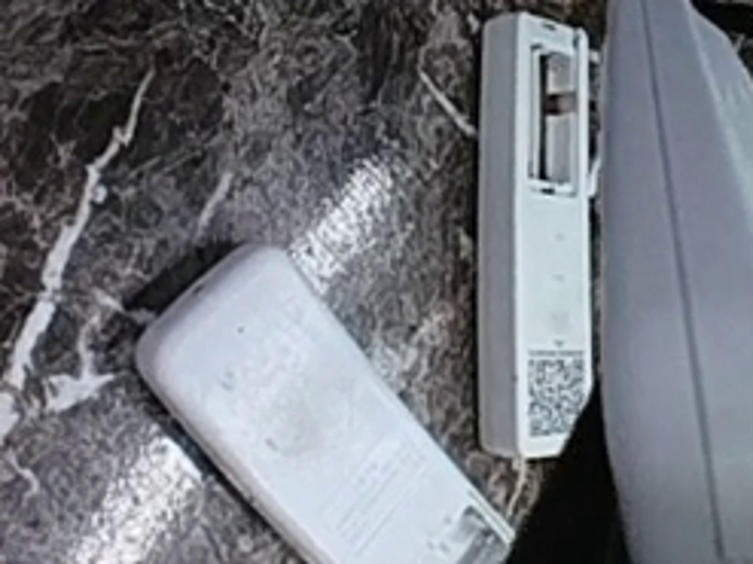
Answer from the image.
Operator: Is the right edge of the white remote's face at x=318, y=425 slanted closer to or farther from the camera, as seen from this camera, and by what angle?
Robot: 34° farther from the camera
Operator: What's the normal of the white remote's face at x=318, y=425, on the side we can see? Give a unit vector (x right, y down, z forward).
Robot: x=0.60, y=-0.01, z=-0.80
